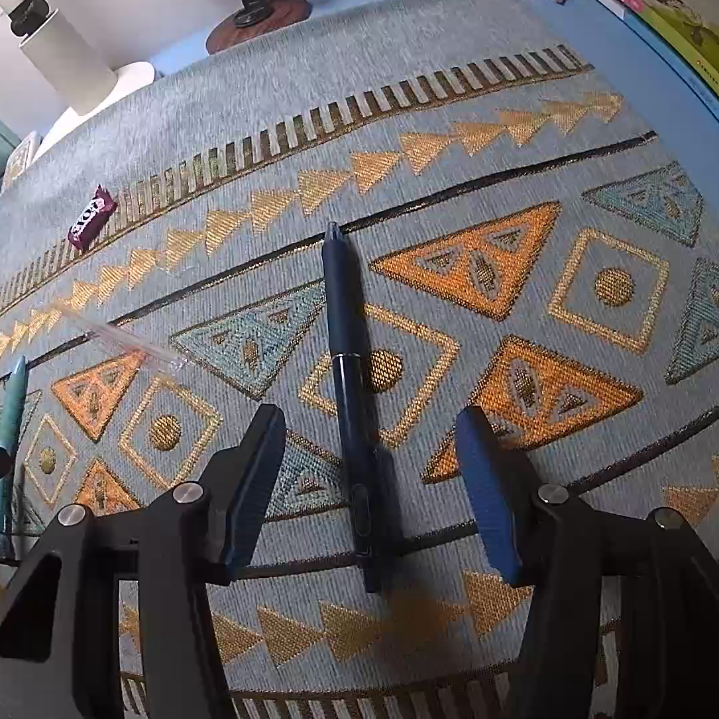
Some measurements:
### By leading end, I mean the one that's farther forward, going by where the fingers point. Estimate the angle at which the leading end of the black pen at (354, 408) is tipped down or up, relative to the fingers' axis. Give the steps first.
Ends: upper (338, 222); lower (373, 592)
Axis, lower to upper (right, down, forward): x=-0.09, y=-0.96, z=0.26
Fingers: x=0.02, y=-0.37, z=0.93
Result: Up by 53°

